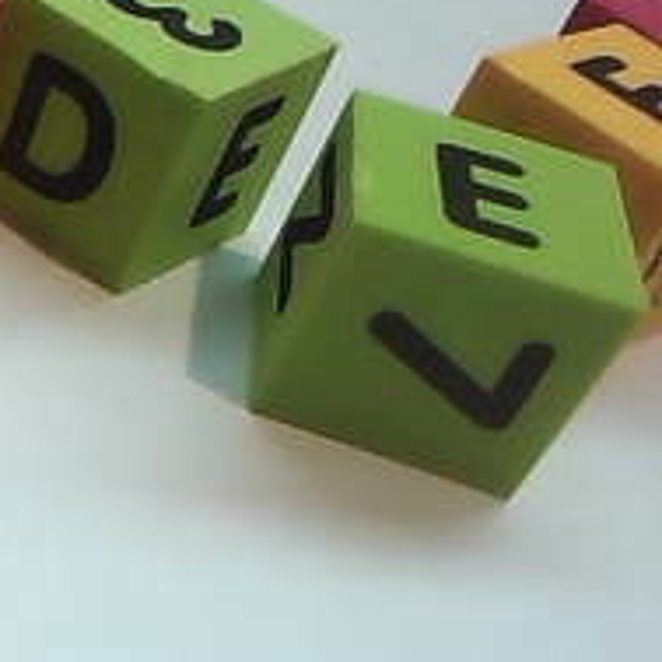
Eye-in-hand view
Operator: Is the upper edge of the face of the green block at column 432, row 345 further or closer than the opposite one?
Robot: closer
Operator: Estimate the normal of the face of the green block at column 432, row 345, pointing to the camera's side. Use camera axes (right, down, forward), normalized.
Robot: (-0.04, 0.58, -0.81)
